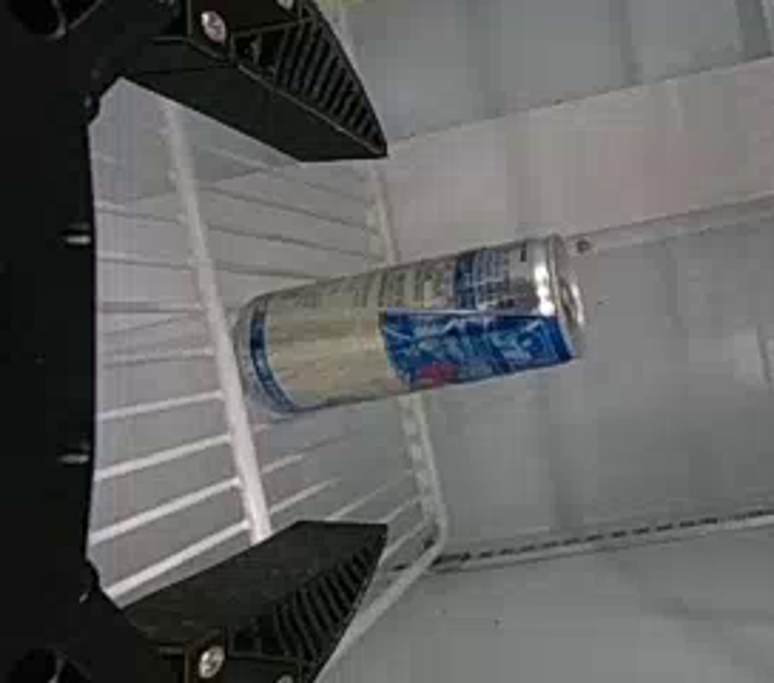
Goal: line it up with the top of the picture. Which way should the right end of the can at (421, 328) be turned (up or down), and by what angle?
turn it down by 11 degrees

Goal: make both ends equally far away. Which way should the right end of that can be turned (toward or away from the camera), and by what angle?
turn it away from the camera by 24 degrees

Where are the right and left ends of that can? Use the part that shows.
(580, 297) and (239, 363)

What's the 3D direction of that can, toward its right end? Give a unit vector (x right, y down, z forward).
x=0.88, y=-0.18, z=-0.44

